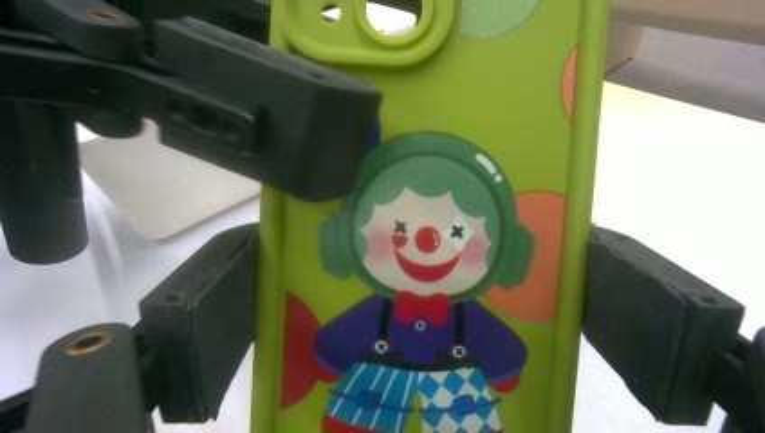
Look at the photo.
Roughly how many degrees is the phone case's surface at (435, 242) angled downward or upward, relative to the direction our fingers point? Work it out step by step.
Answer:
Normal (right, down, forward): x=-0.04, y=0.05, z=-1.00
Fingers: x=-0.01, y=-0.31, z=0.95
Result: 15 degrees up
